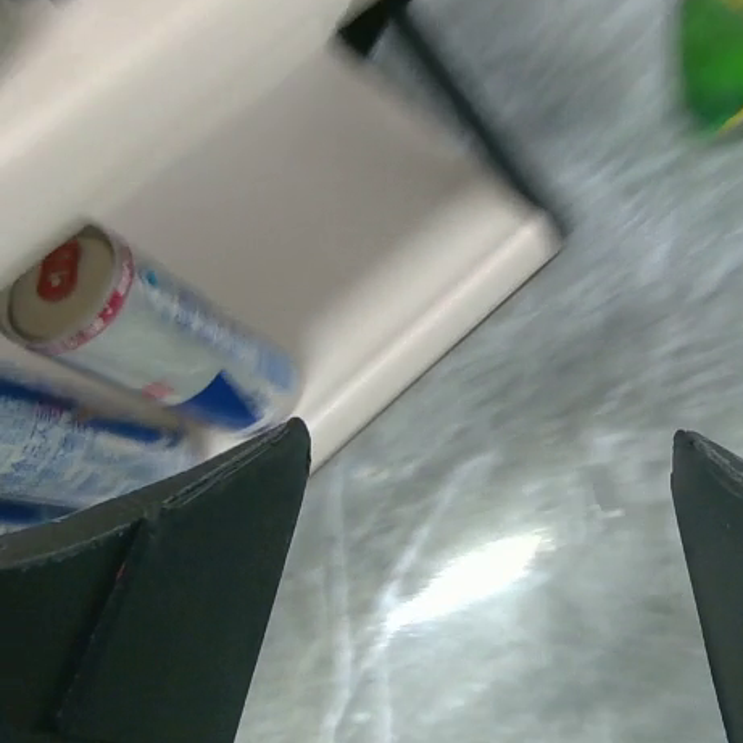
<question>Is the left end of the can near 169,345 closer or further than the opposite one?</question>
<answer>Closer.</answer>
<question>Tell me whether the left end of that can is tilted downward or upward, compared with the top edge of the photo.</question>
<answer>Up.</answer>
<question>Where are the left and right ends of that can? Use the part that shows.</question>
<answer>23,270 and 291,408</answer>
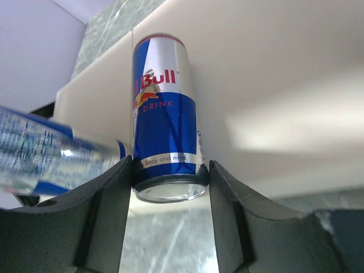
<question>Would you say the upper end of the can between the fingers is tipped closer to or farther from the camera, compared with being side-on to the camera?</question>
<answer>Farther.</answer>
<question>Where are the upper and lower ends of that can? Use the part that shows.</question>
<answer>157,33 and 174,202</answer>
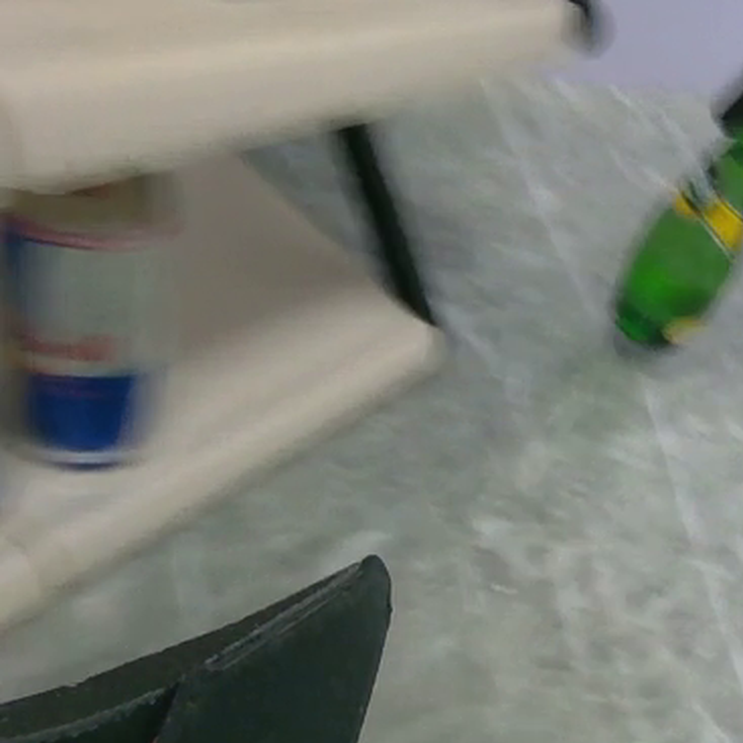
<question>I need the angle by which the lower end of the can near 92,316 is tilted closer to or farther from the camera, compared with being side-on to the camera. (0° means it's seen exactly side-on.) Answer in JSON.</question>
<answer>{"direction": "farther", "degrees": 46}</answer>
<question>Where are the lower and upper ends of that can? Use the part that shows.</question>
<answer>79,467 and 104,159</answer>
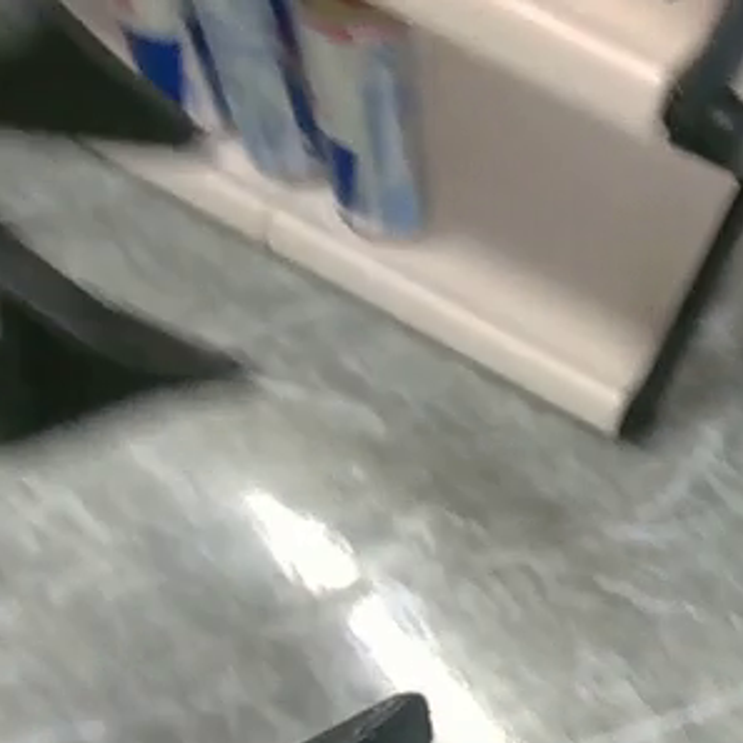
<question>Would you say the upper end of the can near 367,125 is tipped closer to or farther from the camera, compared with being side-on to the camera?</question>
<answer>Closer.</answer>
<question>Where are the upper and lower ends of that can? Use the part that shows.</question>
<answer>353,1 and 381,239</answer>
